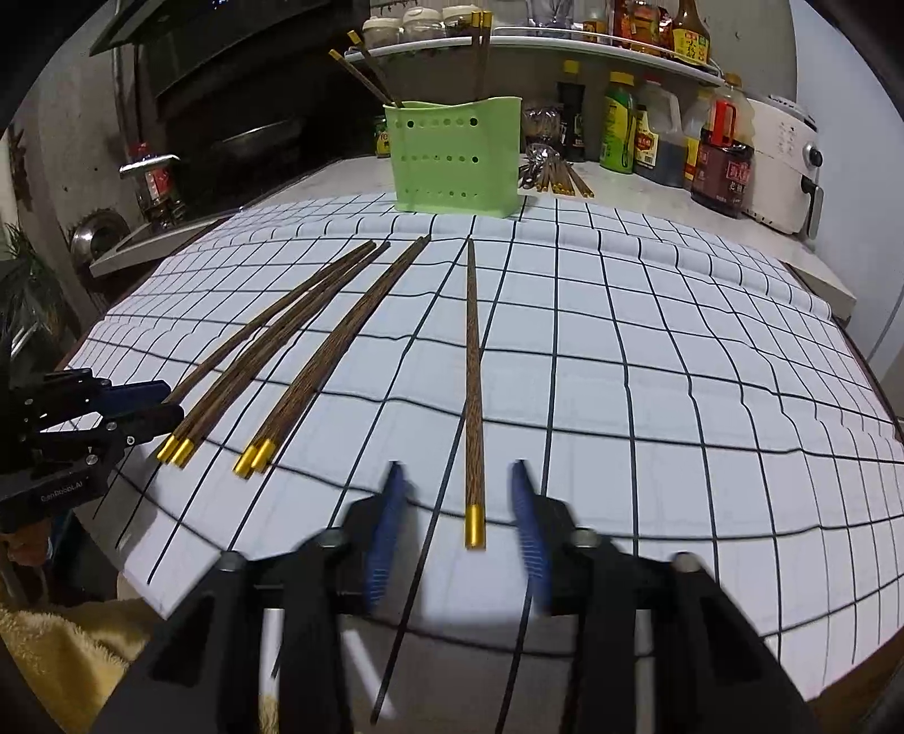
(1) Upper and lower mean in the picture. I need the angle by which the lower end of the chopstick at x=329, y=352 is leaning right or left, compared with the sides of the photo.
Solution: 37 degrees left.
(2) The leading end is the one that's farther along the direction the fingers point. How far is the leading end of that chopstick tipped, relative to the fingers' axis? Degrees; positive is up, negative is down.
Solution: 32
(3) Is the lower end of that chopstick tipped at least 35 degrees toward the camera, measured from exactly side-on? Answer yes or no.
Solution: Yes.
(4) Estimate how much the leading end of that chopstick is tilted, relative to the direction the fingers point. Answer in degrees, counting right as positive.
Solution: 18
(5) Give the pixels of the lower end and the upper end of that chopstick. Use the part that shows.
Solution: x=244, y=479 and x=428, y=235
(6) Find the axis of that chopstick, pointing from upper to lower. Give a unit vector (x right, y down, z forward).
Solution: x=-0.28, y=0.67, z=-0.69
